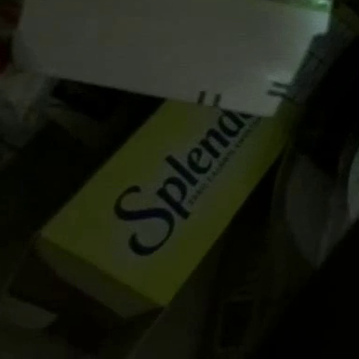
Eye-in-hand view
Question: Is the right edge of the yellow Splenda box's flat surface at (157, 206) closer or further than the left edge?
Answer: further

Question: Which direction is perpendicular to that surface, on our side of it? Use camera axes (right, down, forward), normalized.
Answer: x=0.33, y=-0.13, z=-0.94

